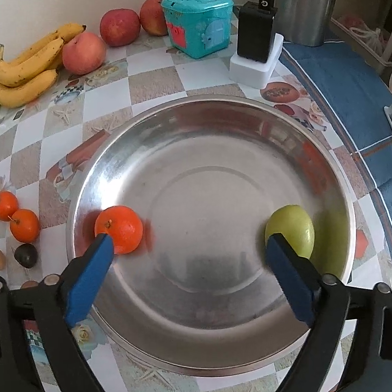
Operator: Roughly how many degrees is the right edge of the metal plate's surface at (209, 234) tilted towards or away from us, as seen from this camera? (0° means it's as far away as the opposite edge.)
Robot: 0 deg
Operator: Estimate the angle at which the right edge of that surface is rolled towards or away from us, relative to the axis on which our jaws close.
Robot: 6 deg towards us
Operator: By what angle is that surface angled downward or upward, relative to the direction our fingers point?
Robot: 39 deg upward
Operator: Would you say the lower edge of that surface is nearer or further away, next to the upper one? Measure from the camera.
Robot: nearer
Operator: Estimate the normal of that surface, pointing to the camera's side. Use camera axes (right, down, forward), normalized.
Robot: [-0.07, -0.33, -0.94]
